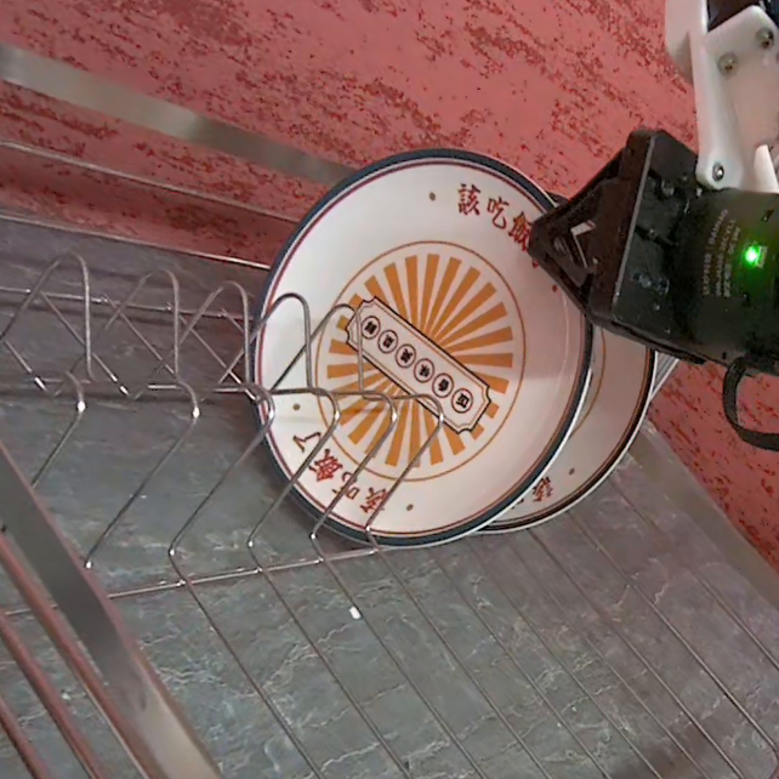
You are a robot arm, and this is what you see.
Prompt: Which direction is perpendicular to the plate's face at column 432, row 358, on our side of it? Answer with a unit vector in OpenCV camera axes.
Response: x=-0.53, y=-0.25, z=-0.81

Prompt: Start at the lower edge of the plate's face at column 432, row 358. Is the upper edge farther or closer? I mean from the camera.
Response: Farther.

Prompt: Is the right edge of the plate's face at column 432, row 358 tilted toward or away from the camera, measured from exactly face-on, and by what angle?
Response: Toward by 30 degrees.

